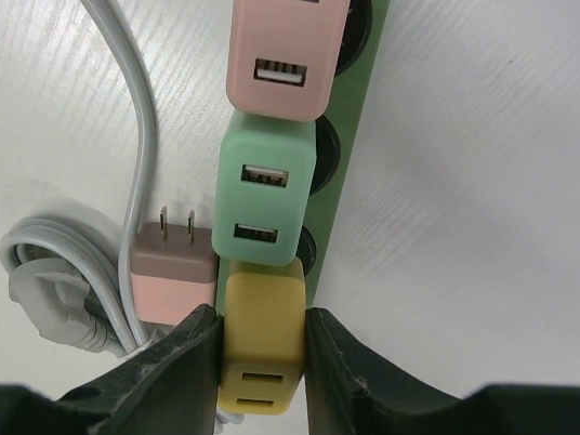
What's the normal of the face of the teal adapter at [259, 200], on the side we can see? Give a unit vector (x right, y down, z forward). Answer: x=-0.03, y=0.45, z=-0.89
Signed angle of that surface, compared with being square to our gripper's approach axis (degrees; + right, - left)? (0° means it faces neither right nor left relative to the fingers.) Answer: -4
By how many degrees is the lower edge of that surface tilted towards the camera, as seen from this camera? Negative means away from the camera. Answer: -24
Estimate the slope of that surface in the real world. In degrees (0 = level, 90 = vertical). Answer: 2°
